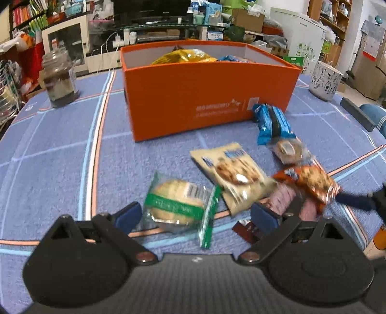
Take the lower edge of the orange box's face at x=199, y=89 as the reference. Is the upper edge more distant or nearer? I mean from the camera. Nearer.
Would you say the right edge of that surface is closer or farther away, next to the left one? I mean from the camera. Farther away.
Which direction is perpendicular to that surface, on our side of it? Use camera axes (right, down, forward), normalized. [0.37, 0.68, -0.63]
